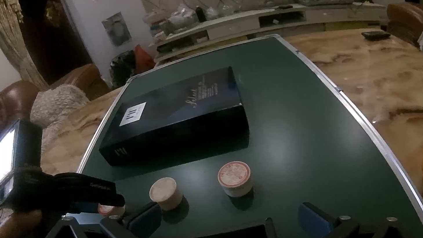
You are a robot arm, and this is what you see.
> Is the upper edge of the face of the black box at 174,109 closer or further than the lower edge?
further
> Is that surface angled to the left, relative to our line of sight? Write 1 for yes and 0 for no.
1
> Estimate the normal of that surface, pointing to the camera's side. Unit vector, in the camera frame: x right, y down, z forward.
x=-0.30, y=-0.77, z=-0.56
